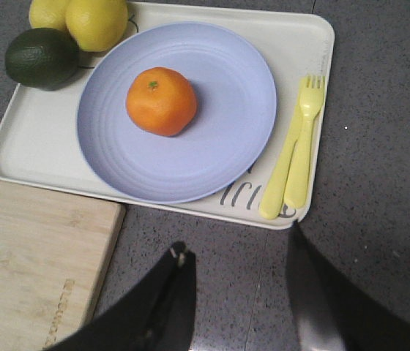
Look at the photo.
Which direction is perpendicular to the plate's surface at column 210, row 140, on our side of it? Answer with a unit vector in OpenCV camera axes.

[-0.20, -0.30, -0.93]

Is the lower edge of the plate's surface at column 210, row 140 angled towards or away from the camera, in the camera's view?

towards the camera

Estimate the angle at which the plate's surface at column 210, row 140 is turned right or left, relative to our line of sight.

12° left

